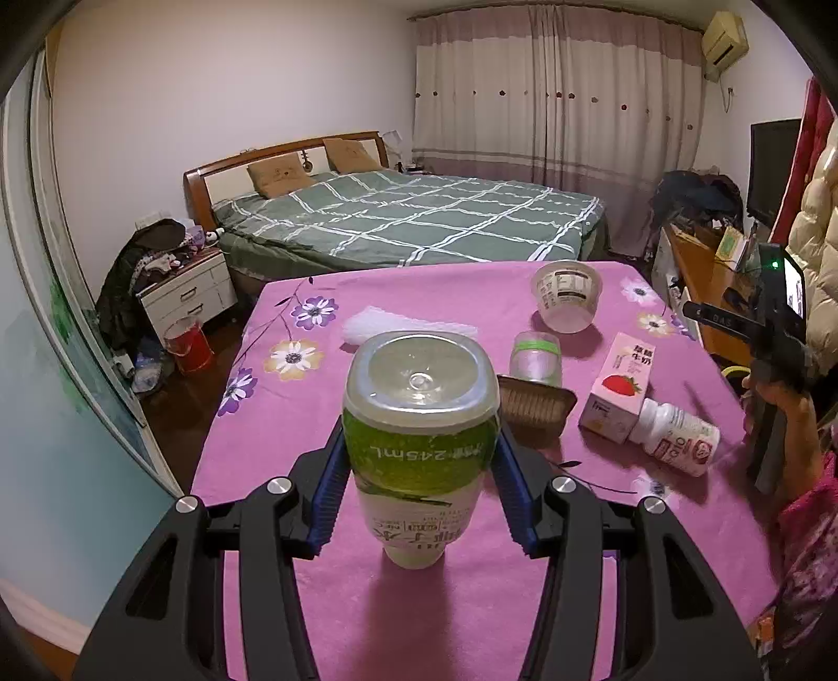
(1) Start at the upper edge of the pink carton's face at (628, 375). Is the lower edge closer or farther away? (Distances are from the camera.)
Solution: closer
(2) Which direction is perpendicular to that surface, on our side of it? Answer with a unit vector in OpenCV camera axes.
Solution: [-0.04, -0.83, -0.55]
